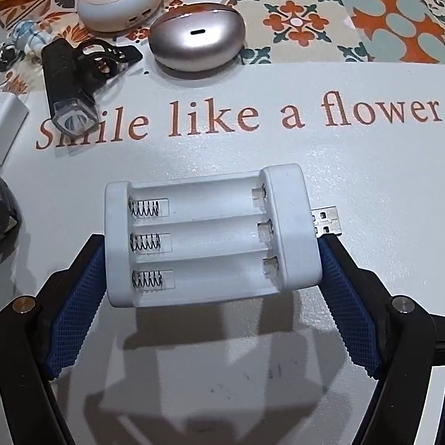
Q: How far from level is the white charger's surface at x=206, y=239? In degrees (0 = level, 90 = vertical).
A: 5 degrees
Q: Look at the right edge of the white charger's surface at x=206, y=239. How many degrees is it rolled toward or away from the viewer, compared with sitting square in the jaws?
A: 0 degrees
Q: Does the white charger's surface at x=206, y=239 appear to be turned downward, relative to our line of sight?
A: No
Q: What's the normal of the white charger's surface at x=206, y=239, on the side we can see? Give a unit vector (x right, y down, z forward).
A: (0.03, -0.28, -0.96)
